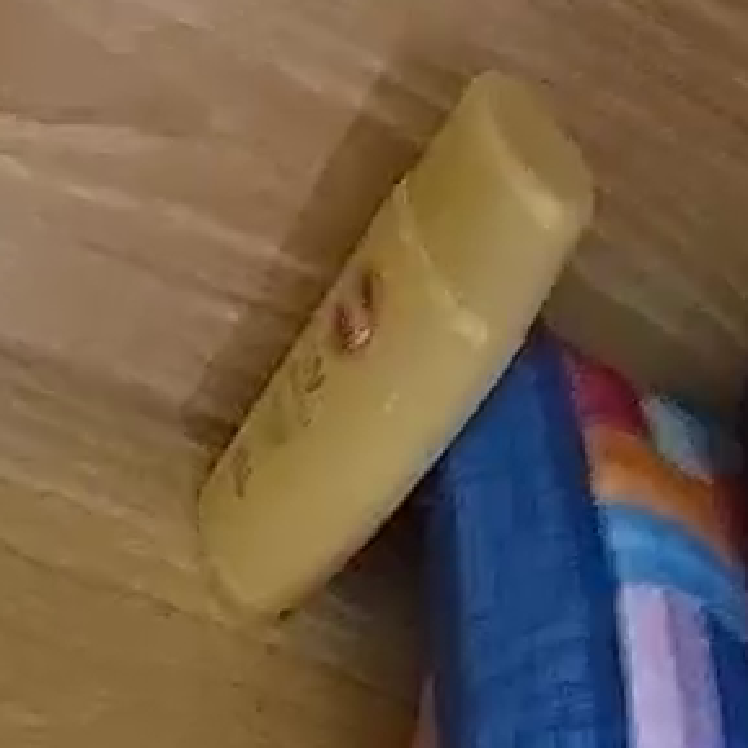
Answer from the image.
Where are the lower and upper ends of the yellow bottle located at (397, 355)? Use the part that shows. (221, 591) and (554, 107)
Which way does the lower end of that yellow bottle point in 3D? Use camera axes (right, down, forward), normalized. [-0.53, 0.69, 0.48]
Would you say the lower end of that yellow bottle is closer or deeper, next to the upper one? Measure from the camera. deeper
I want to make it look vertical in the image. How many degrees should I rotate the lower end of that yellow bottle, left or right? turn it right by 35 degrees
